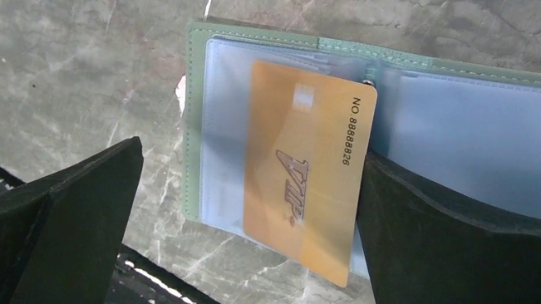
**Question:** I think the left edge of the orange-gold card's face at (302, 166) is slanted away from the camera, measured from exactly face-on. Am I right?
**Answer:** Yes

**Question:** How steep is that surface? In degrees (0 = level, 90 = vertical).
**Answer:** 14 degrees

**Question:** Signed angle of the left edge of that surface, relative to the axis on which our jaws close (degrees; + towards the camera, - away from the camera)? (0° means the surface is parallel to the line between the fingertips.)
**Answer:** -34

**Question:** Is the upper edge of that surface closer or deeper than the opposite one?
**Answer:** Closer

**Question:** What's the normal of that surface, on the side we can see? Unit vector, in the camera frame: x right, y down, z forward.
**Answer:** [-0.53, 0.30, -0.80]

